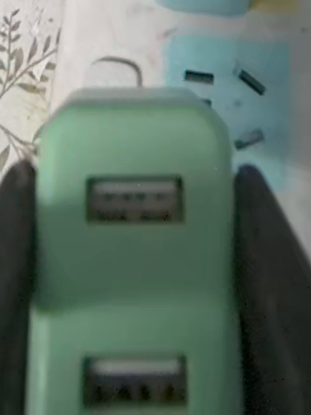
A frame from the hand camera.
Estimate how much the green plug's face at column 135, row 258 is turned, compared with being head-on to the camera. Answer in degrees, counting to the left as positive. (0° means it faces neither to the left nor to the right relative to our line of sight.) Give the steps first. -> Normal (right, down, forward): x=0.00, y=0.23, z=-0.97
Result: 2
